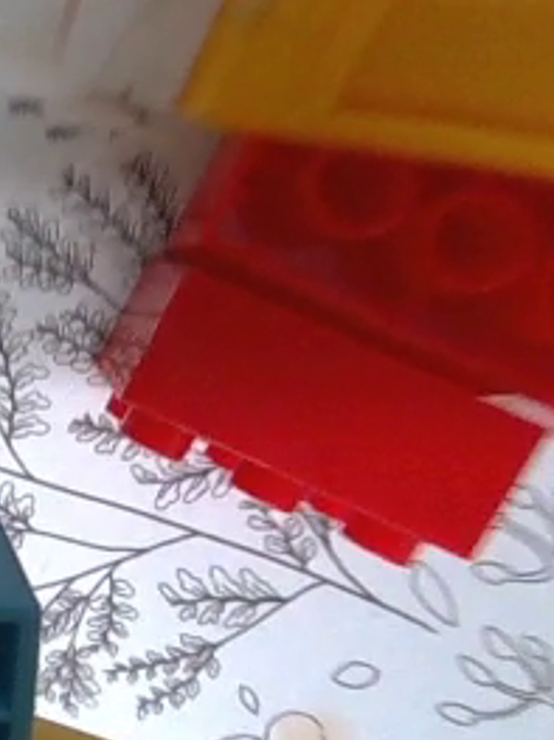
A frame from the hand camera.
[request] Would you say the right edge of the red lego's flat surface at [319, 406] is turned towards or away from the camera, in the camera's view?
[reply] Away from the camera.
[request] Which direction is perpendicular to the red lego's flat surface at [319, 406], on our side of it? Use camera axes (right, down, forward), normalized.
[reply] [0.26, 0.11, -0.96]
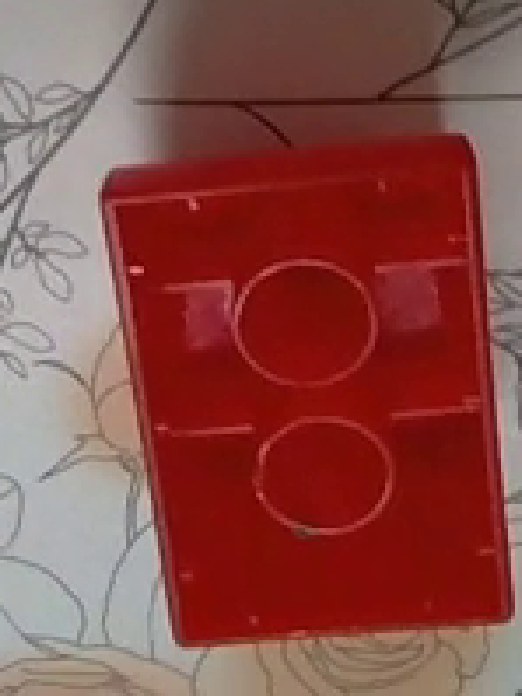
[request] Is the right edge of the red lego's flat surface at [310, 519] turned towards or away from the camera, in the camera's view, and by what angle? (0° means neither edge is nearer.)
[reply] 0°.
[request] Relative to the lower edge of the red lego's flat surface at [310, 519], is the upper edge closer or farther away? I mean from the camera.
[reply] Closer.
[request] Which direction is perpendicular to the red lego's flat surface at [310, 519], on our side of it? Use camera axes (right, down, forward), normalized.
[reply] [-0.02, 0.54, -0.84]
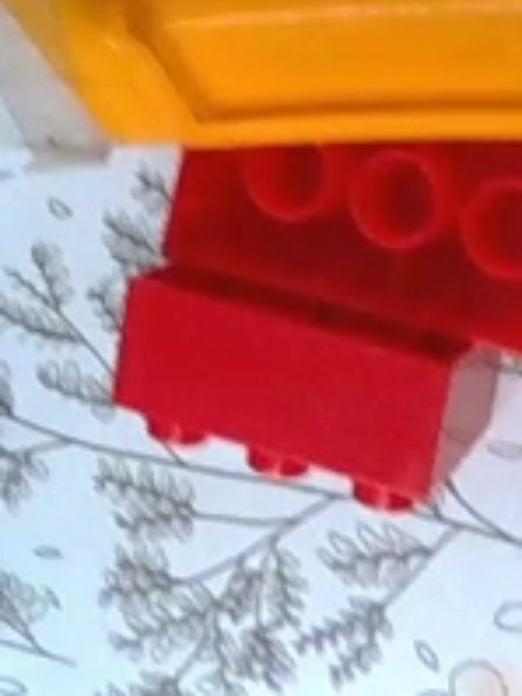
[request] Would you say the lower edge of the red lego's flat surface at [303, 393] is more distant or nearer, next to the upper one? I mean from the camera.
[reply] More distant.
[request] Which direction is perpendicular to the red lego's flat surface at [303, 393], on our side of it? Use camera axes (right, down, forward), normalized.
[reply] [-0.41, 0.23, -0.88]
